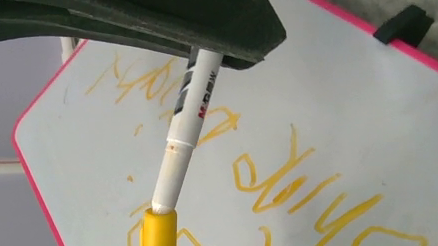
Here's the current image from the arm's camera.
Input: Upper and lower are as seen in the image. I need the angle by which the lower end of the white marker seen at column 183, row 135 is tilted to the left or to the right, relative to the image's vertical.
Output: 16° left
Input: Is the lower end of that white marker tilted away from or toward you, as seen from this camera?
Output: Toward
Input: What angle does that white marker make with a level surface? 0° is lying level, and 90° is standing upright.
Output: 18°
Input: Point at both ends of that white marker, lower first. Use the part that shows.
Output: column 161, row 215 and column 207, row 50
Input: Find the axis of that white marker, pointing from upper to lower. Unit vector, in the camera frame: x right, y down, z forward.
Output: x=-0.26, y=0.94, z=-0.20
